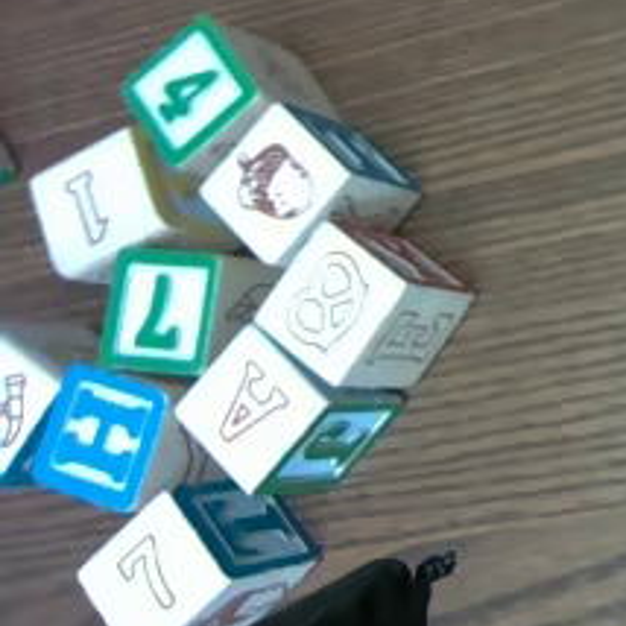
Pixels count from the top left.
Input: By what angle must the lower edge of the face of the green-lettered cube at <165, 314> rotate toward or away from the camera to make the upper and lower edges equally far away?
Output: Turn it 5 degrees away from the camera.
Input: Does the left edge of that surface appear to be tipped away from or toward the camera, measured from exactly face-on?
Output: Away.
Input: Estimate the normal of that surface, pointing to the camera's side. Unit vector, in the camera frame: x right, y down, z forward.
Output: (-0.63, -0.06, -0.77)
